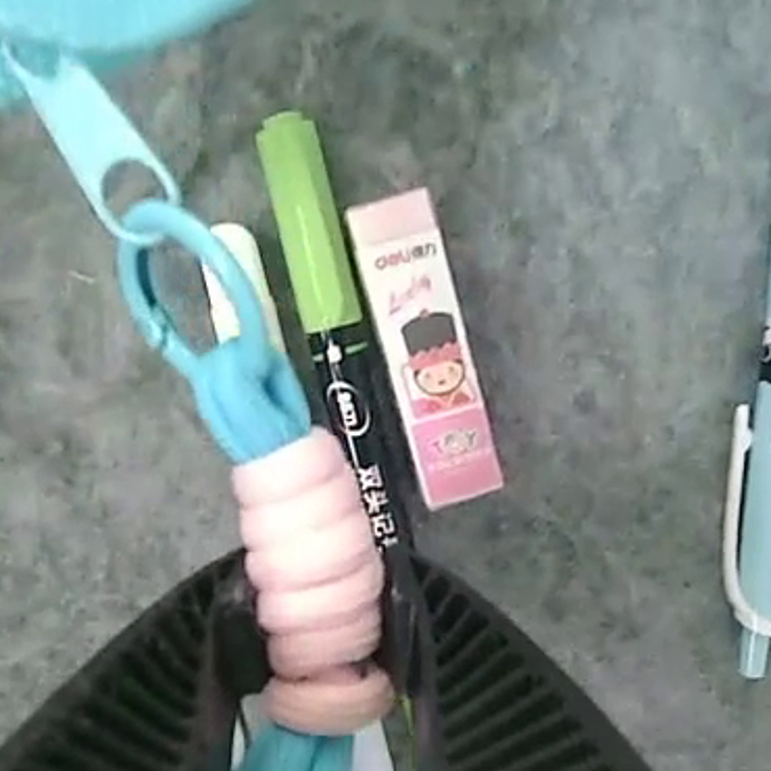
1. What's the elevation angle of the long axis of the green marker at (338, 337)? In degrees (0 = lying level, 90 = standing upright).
1°
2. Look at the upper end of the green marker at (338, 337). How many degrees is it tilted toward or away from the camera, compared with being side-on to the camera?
toward by 2°
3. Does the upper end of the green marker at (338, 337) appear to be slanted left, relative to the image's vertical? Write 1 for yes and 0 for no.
1
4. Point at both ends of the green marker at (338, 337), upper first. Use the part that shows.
(279, 113) and (393, 548)
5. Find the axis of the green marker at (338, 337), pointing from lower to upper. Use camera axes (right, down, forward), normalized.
x=-0.25, y=-0.96, z=-0.10
